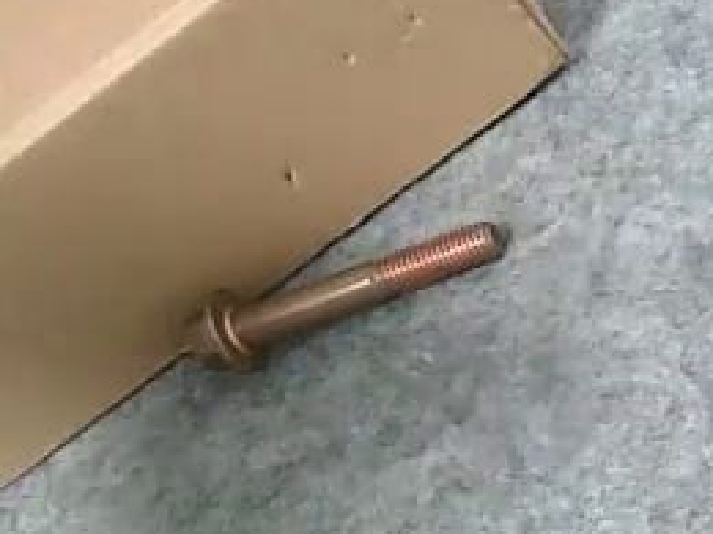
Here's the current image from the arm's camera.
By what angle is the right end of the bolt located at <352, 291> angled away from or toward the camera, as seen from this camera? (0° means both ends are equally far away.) 24° toward.
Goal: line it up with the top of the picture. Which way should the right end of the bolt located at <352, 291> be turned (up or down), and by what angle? Turn it 19° down.
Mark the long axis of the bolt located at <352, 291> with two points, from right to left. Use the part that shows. <506, 237> and <185, 350>
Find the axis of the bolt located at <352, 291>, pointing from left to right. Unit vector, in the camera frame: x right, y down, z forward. [0.85, -0.35, -0.39]
